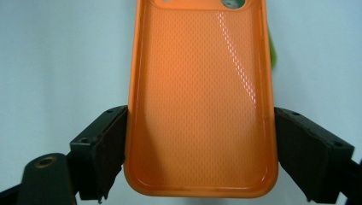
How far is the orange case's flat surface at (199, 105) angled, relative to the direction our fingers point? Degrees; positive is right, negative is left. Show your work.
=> Normal (right, down, forward): x=0.00, y=-0.20, z=-0.98
Fingers: x=0.00, y=-0.31, z=0.95
Result: 0
